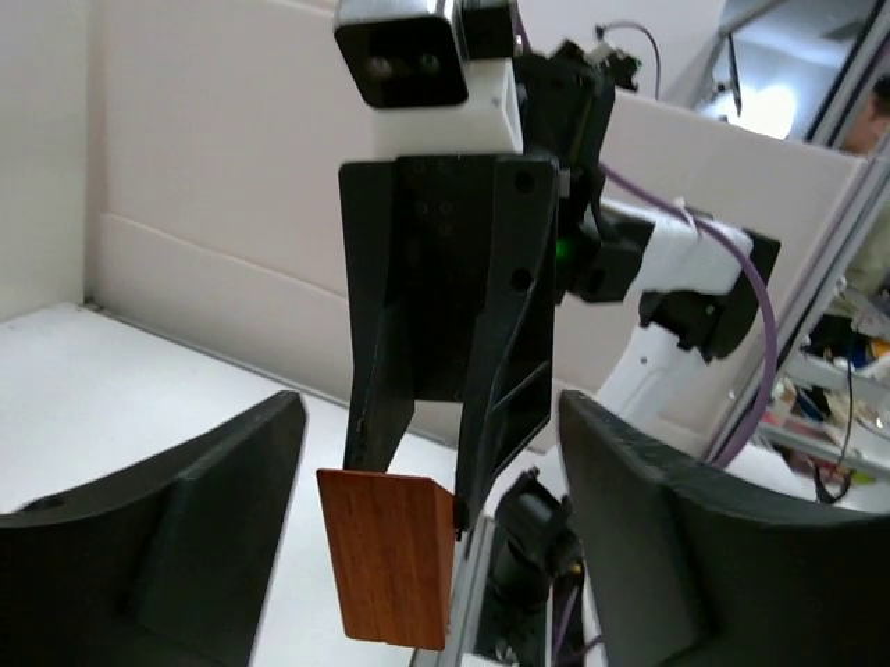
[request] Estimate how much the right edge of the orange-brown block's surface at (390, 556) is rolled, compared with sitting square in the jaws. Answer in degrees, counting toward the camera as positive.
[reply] 9
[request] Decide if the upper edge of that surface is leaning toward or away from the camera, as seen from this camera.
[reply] Toward
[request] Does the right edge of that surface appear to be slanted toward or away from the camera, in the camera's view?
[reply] Toward
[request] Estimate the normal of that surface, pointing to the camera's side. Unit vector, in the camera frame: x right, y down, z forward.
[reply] [-0.16, 0.30, -0.94]
